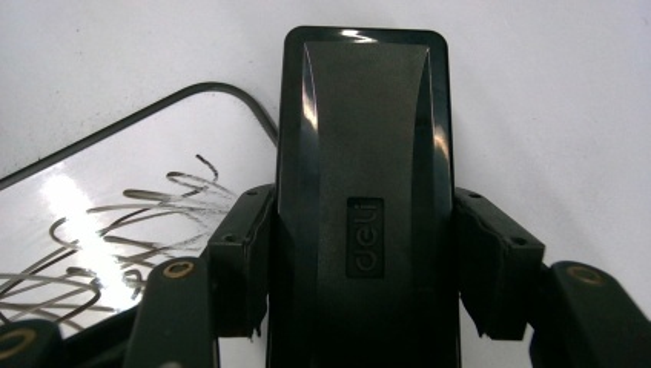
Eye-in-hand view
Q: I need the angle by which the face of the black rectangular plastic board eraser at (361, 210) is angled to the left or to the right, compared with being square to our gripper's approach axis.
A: 0 degrees
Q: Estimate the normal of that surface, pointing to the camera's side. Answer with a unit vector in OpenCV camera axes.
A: x=0.01, y=-0.15, z=-0.99
